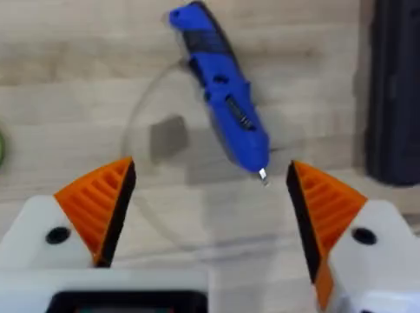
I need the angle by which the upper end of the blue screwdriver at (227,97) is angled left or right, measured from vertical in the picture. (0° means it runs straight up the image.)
21 degrees left
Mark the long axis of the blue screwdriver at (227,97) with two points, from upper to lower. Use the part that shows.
(190,1) and (261,185)
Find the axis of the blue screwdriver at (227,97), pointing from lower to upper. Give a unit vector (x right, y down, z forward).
(-0.37, -0.92, -0.13)
